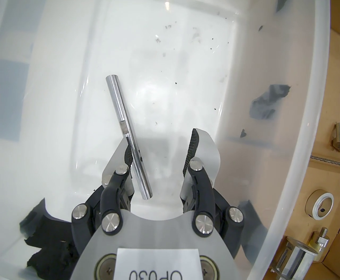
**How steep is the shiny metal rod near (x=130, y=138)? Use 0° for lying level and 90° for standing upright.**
1°

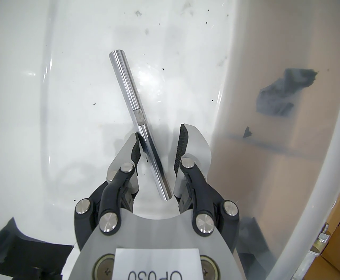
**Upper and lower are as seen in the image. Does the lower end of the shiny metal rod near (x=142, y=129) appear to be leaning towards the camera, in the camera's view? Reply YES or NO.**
NO

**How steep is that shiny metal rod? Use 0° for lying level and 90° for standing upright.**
2°

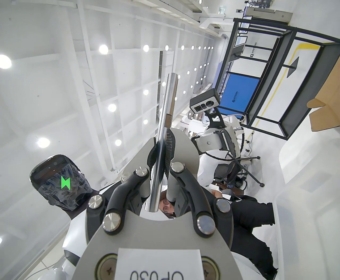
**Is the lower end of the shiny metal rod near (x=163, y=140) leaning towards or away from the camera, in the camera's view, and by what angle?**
towards the camera by 4°

